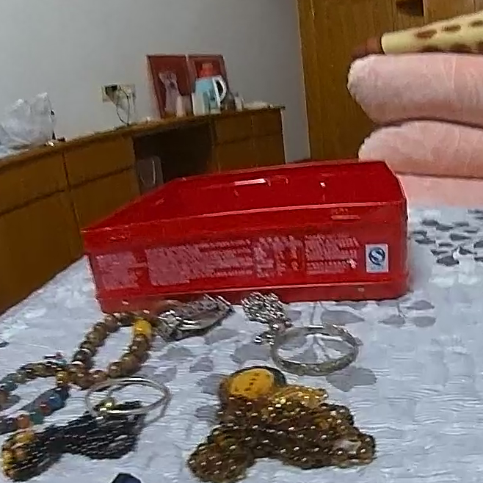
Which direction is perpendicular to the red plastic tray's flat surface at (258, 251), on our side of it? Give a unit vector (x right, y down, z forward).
[-0.23, 0.28, -0.93]
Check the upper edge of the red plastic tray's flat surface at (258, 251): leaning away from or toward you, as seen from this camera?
toward
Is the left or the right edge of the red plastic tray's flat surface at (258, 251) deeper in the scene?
left
